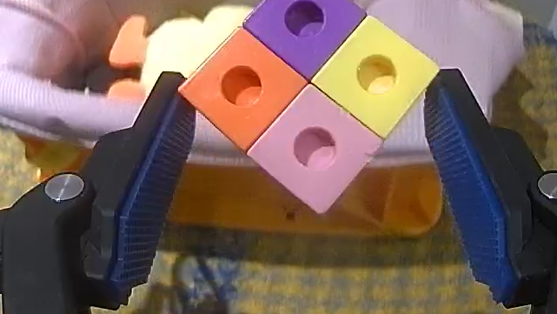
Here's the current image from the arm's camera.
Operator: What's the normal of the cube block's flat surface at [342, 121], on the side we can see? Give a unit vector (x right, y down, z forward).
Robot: (-0.08, -0.08, -0.99)
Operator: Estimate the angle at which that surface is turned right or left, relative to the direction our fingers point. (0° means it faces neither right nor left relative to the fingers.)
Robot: Left by 2°.
